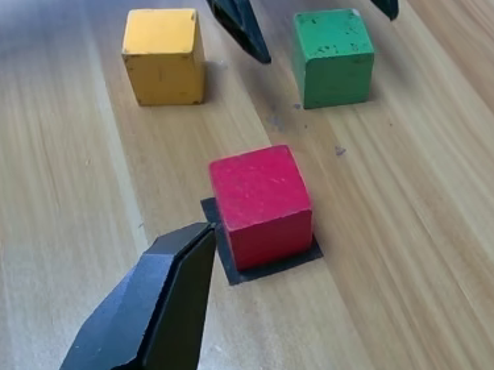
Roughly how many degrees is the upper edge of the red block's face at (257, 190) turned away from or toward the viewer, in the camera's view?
35 degrees away from the viewer.
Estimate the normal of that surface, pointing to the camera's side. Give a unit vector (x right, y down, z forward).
x=-0.07, y=-0.58, z=-0.81
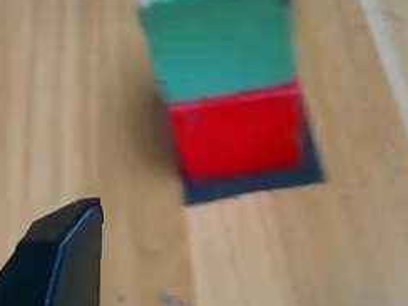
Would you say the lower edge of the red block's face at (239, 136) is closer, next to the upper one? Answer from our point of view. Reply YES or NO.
NO
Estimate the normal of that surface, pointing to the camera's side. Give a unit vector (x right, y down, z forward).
x=0.07, y=0.79, z=-0.61
